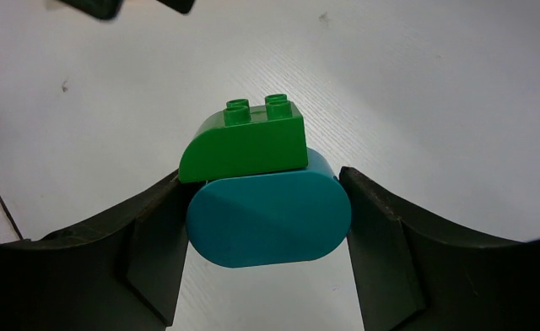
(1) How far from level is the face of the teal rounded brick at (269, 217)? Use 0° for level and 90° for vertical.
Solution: 36 deg
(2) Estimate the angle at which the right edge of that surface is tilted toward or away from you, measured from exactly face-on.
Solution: away by 2 deg
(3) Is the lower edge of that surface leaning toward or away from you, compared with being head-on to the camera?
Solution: away
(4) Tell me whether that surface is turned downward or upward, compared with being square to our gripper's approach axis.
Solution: up
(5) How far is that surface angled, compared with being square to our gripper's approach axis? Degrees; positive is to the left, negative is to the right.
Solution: -3
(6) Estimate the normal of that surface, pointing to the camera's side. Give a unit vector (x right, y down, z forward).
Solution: [0.03, 0.34, -0.94]
